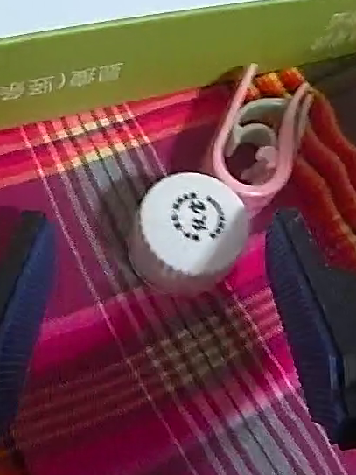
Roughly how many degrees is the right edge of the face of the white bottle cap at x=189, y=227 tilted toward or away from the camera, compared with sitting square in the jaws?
10° away
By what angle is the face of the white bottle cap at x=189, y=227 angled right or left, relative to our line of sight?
15° right
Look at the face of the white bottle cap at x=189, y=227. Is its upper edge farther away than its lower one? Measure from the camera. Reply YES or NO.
YES
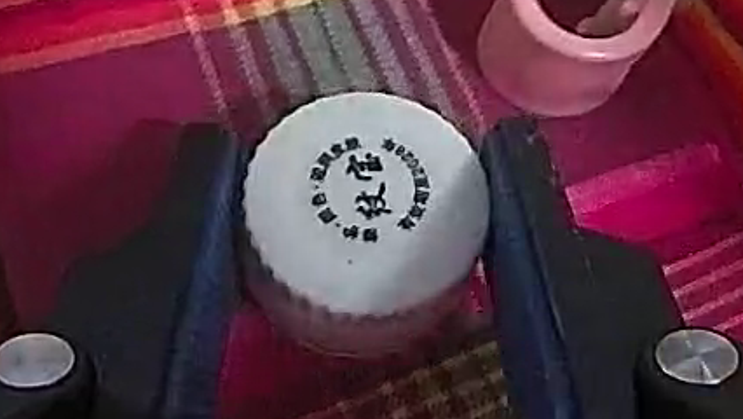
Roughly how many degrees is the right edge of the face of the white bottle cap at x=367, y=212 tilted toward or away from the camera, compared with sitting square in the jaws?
4° away
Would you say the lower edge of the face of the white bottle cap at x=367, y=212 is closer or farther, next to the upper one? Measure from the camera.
closer
